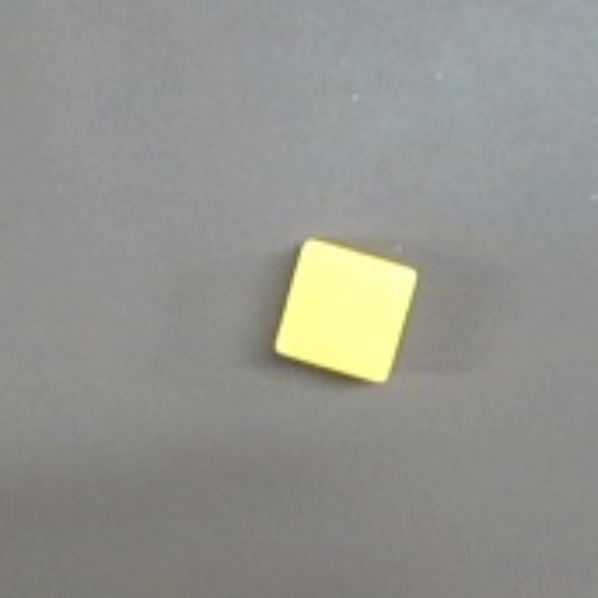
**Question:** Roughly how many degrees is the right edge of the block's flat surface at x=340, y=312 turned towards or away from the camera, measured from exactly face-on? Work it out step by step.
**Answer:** Normal (right, down, forward): x=-0.12, y=-0.05, z=-0.99
Result: Towards by 5 degrees

